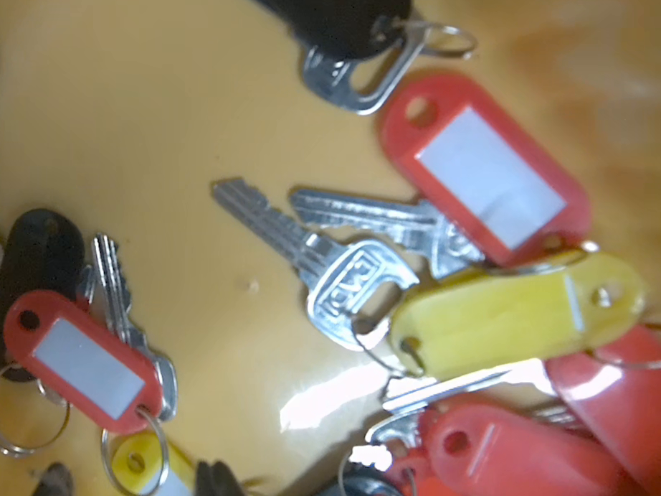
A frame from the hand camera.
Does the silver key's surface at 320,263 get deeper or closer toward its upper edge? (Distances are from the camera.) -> Closer.
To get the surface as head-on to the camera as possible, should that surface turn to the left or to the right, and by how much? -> Turn it left by 9°.
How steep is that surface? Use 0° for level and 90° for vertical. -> 1°.
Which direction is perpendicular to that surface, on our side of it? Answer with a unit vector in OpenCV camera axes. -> (0.16, 0.28, -0.95)
